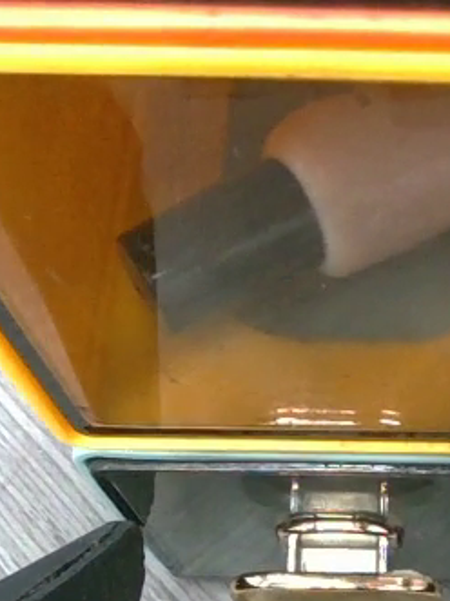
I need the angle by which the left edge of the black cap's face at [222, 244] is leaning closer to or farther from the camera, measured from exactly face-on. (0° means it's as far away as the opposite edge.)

Farther from the camera by 7°.

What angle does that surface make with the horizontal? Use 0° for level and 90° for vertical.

90°.

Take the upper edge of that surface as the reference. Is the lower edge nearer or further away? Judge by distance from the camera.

Further away.

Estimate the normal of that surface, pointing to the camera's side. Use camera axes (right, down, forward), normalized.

x=-0.07, y=0.82, z=-0.56

